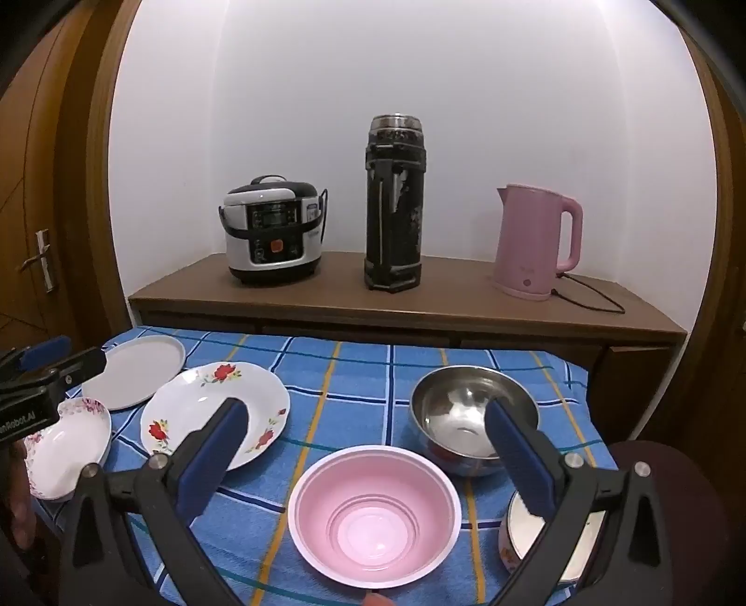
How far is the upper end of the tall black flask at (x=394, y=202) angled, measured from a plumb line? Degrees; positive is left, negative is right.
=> 2
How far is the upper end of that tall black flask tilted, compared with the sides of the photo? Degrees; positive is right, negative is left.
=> 0
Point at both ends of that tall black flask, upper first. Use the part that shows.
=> (x=393, y=113) and (x=393, y=292)
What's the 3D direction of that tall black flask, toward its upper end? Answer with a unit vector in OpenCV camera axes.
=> x=0.00, y=-0.94, z=-0.35
